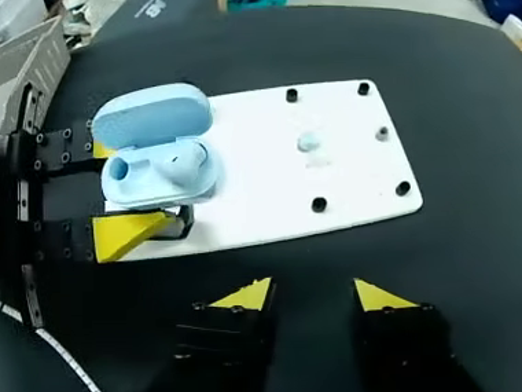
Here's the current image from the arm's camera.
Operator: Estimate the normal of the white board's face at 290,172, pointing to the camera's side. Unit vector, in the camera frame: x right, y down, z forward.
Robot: (-0.06, -0.36, -0.93)
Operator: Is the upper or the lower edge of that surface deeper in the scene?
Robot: upper
